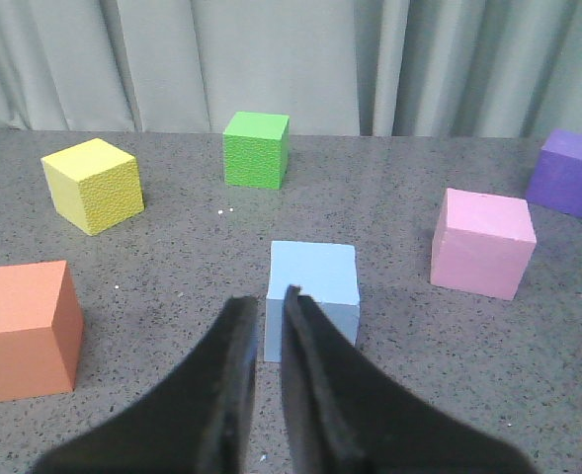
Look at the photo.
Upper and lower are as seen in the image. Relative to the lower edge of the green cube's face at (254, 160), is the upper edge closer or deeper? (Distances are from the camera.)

Closer.

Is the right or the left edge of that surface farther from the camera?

Left.

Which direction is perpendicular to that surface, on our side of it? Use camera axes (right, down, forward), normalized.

[-0.14, 0.61, -0.78]

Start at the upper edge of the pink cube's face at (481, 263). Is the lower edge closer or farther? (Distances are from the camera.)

Farther.

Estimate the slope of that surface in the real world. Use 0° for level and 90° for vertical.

90 degrees.

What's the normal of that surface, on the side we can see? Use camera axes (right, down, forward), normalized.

[-0.28, 0.58, -0.77]

